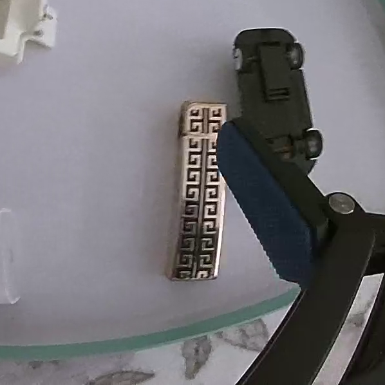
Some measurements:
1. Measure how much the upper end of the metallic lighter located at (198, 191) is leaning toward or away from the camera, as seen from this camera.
away from the camera by 4 degrees
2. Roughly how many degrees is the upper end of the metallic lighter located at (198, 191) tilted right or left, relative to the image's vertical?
0 degrees
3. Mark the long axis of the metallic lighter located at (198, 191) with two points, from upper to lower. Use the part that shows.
(195, 101) and (196, 280)
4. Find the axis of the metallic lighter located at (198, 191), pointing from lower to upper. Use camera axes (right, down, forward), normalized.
[-0.04, -1.00, 0.06]
